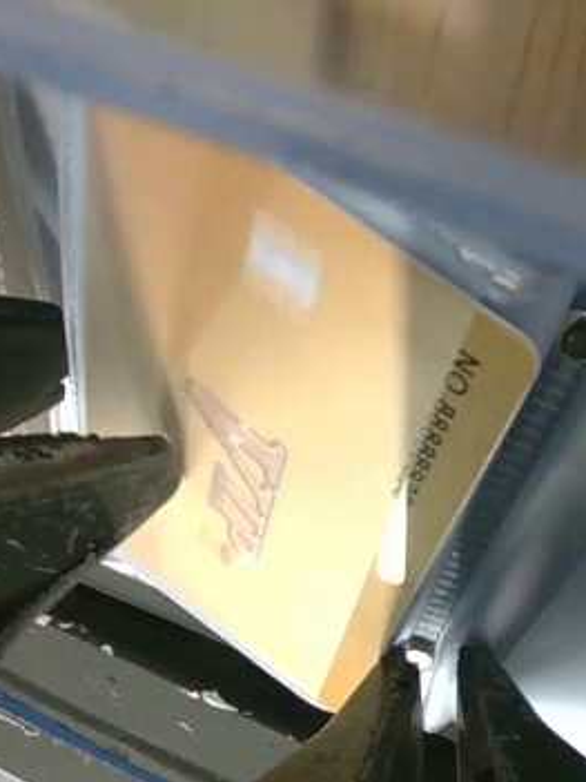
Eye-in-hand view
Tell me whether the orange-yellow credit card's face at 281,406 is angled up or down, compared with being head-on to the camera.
Down
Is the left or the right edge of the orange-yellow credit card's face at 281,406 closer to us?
The right edge
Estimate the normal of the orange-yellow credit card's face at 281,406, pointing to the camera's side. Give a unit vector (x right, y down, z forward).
(-0.58, 0.47, -0.67)
